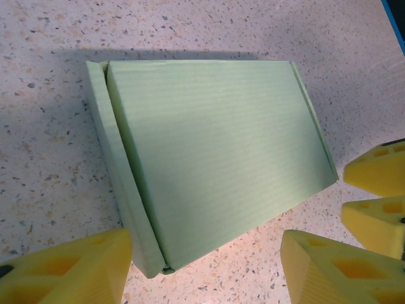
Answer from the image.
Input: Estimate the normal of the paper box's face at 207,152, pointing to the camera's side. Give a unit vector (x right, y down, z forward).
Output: (0.49, -0.26, -0.83)
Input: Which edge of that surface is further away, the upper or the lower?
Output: Upper.
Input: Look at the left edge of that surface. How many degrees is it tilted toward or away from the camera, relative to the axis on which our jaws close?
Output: Toward by 31 deg.
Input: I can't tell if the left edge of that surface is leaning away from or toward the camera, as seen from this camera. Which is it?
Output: Toward.
